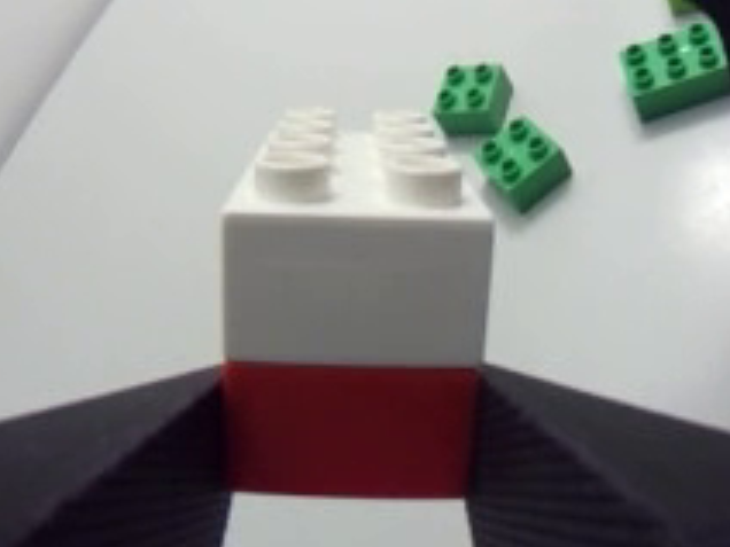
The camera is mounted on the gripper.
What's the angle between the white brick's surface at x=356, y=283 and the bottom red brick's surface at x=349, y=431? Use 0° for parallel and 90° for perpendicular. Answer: 6°
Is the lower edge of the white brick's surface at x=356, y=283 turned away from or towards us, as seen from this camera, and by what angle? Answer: away by 18°
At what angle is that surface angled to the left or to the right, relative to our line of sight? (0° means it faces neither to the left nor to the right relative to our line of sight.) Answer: right by 1°
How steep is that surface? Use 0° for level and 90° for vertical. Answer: 57°
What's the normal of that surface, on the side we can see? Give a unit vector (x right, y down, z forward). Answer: [0.03, 0.30, -0.95]
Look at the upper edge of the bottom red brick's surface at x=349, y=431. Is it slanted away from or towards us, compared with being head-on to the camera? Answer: towards
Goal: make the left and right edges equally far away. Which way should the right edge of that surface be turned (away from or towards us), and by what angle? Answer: turn it towards us by 1°
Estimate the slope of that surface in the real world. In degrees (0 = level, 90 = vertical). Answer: 52°
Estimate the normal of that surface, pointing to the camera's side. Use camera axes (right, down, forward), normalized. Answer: [0.03, 0.19, -0.98]
